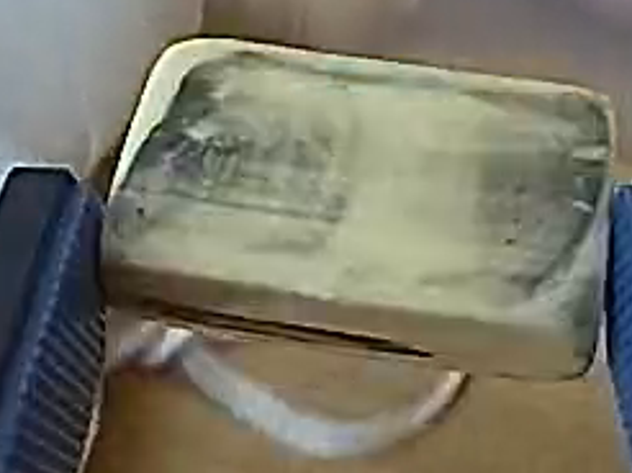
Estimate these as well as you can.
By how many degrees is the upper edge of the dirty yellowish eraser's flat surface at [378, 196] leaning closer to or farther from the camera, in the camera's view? 31° farther.
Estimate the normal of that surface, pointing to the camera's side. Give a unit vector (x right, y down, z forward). [-0.02, -0.49, -0.87]
